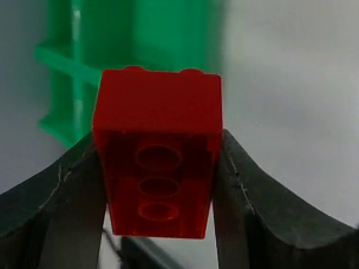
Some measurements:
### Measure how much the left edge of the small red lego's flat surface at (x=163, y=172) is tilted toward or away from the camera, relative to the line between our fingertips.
away from the camera by 1°

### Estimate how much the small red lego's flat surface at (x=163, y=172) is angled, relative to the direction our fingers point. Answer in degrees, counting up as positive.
8

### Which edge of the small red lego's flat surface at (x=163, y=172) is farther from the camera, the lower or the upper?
the lower edge

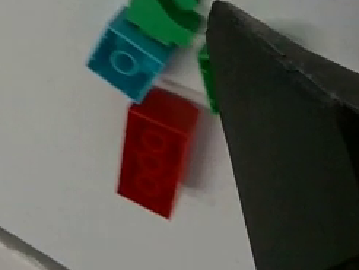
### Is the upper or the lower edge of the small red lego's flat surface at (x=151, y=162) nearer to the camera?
the upper edge

